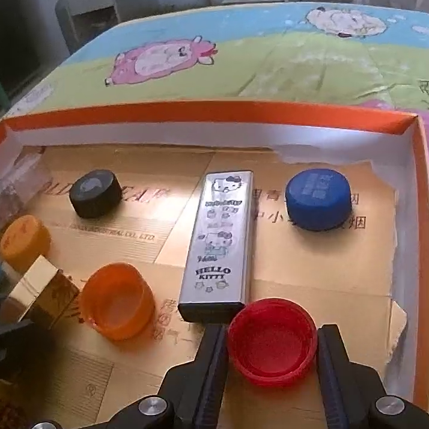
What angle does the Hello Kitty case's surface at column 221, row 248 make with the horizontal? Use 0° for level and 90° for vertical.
6 degrees
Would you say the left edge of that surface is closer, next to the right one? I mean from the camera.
no
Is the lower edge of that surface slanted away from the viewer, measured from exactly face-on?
no
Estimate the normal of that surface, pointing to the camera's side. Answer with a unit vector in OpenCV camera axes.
[-0.26, -0.72, -0.65]
